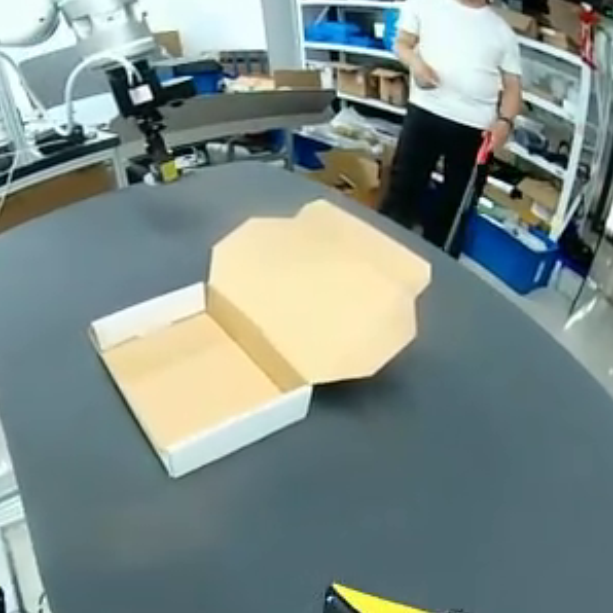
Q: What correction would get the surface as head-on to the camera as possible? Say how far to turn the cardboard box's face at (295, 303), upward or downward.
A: Turn it 40 deg down
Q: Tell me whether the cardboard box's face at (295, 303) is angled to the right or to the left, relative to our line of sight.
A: Left
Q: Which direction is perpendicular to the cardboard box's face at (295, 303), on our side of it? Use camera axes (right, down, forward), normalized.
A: (-0.21, -0.63, -0.75)
